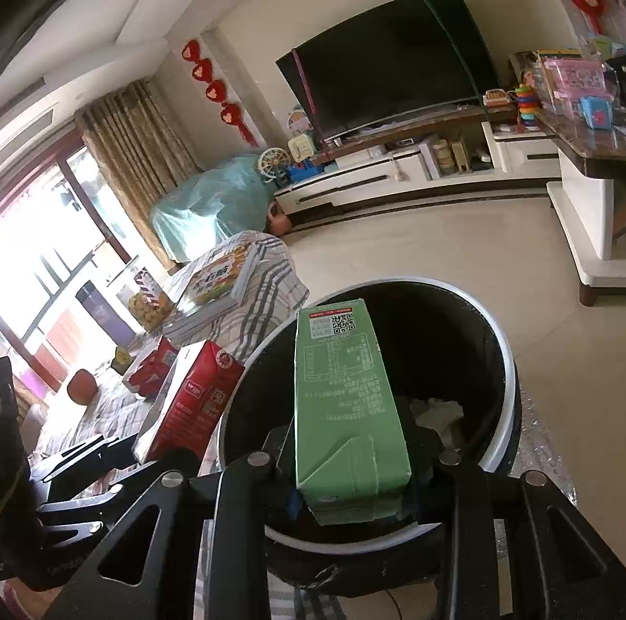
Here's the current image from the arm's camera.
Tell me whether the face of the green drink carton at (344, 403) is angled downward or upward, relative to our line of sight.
Upward.
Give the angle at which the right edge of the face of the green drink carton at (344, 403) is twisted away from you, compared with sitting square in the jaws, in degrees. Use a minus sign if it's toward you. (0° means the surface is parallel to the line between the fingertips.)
-5
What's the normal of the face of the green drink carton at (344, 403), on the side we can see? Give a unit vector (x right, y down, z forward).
(-0.16, -0.81, -0.56)
